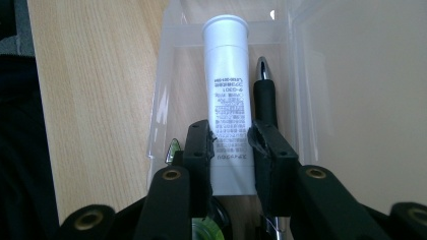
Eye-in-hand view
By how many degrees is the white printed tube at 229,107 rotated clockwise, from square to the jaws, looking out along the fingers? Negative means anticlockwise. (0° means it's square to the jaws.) -3
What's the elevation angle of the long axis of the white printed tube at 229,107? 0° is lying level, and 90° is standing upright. 9 deg
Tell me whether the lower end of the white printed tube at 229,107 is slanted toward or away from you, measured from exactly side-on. Toward
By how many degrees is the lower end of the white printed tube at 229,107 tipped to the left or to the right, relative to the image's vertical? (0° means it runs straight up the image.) Right by 3 deg
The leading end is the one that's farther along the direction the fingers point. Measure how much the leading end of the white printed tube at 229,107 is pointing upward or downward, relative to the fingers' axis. Up by 66 deg
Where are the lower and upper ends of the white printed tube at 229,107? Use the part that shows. 233,195 and 224,15
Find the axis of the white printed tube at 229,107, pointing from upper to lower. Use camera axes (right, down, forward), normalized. x=0.04, y=0.99, z=-0.12
